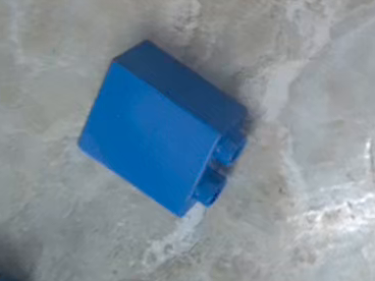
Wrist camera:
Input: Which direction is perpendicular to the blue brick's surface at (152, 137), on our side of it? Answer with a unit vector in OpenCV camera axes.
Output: [-0.51, 0.42, -0.75]
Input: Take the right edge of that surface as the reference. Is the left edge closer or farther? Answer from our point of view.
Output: Farther
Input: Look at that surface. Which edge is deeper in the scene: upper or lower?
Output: Lower
